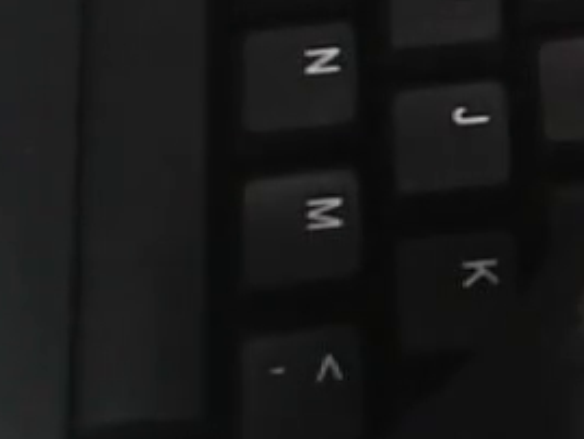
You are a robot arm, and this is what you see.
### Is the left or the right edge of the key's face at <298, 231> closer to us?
right

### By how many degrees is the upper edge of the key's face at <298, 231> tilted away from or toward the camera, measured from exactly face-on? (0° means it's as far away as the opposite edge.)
away by 4 degrees

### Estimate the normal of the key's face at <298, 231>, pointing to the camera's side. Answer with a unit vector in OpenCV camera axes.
x=-0.30, y=-0.08, z=-0.95

